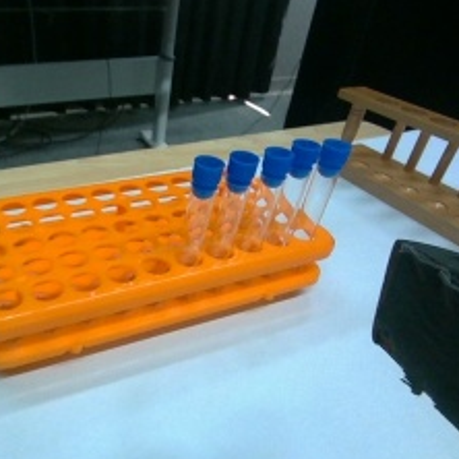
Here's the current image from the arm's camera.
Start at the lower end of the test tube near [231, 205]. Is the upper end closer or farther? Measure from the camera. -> closer
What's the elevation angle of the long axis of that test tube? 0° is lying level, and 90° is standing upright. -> 84°
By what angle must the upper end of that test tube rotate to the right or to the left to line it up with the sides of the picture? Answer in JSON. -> {"turn": "left", "degrees": 14}
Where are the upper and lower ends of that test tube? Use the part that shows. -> [245, 151] and [218, 257]
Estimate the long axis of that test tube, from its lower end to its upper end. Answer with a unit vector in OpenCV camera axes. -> x=0.20, y=-0.76, z=-0.62
